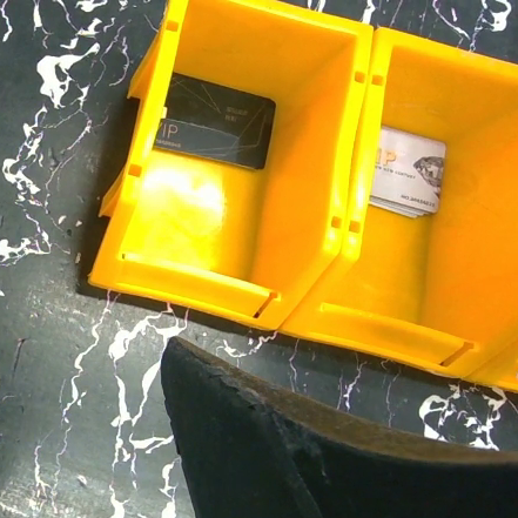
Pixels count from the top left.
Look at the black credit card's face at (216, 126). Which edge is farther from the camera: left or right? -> Right.
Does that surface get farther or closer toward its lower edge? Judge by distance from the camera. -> Closer.
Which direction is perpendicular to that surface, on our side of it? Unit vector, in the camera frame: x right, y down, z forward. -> x=0.46, y=-0.17, z=-0.87
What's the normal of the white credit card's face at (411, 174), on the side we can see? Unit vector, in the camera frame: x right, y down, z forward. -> x=0.46, y=-0.18, z=-0.87
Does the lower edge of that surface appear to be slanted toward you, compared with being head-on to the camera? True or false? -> True.
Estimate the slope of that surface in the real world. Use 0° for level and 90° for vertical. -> 0°.
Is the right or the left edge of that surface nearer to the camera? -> Left.
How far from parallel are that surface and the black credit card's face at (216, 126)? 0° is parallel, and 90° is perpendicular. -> 1°.
